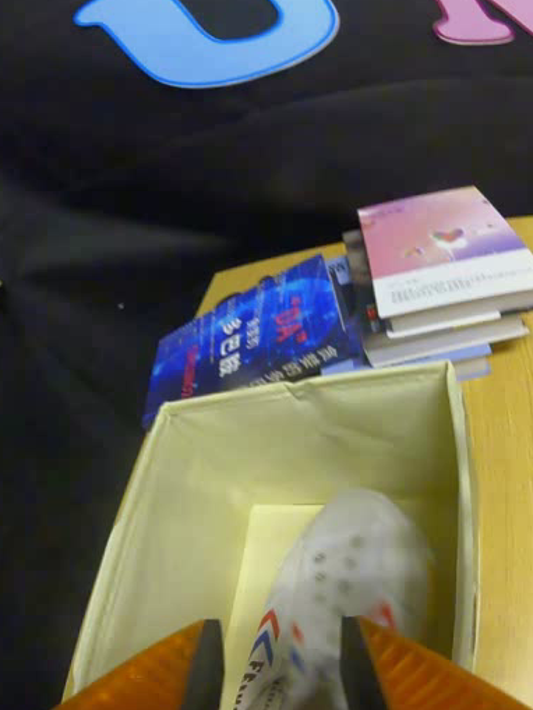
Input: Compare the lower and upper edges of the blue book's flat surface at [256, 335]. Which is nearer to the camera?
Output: Lower
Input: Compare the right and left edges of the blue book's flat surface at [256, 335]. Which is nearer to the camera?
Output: Right
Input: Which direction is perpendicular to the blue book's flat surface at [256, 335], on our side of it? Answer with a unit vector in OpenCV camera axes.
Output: x=-0.59, y=-0.57, z=-0.58
